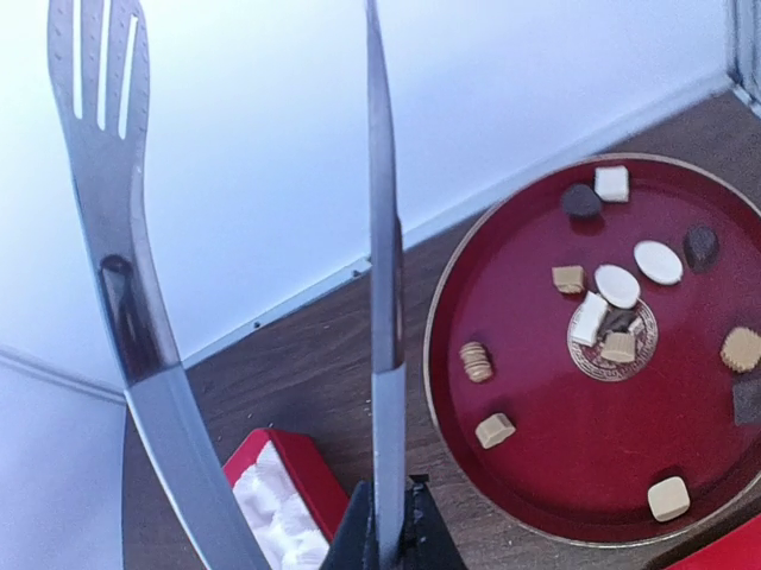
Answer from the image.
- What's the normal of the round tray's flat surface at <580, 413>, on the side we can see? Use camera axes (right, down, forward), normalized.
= (-0.57, -0.38, -0.72)
